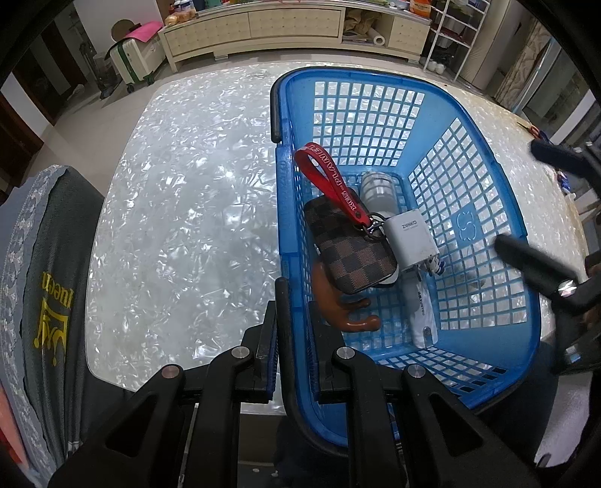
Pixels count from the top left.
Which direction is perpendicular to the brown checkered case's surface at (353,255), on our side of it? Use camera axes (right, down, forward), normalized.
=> (-0.16, -0.29, -0.95)
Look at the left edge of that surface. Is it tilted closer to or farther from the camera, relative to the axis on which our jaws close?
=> Farther.
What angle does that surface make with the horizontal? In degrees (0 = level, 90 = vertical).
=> 10 degrees.
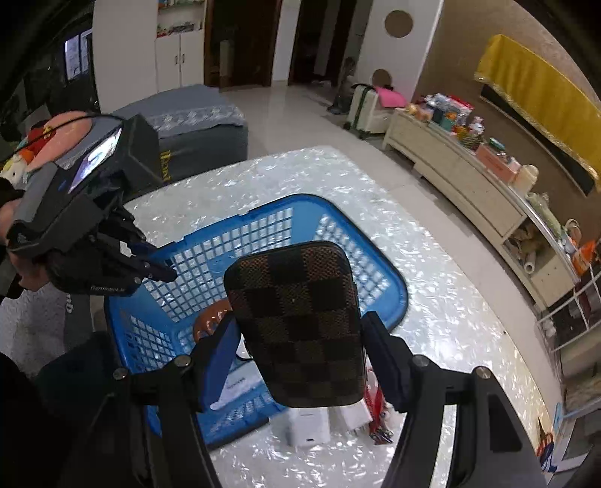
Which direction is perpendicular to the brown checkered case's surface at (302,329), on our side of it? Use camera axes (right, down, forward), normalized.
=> (-0.17, 0.20, -0.97)
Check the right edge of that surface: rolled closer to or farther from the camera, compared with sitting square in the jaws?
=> Closer.
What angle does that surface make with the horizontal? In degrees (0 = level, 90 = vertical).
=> 52 degrees.
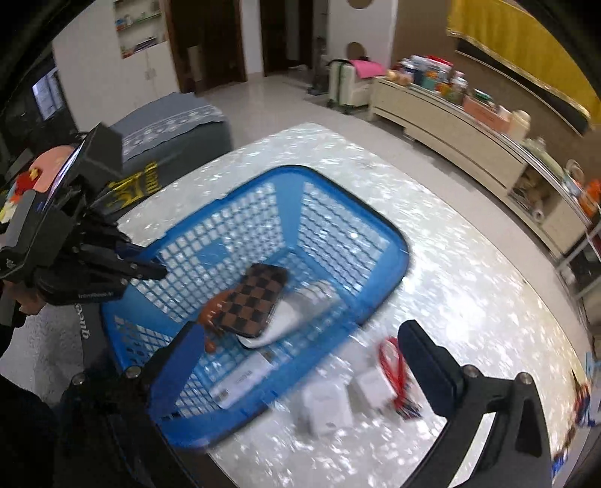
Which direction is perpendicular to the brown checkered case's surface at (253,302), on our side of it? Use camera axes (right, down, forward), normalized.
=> (-0.12, -0.66, -0.75)
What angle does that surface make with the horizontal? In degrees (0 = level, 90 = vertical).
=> 8 degrees.
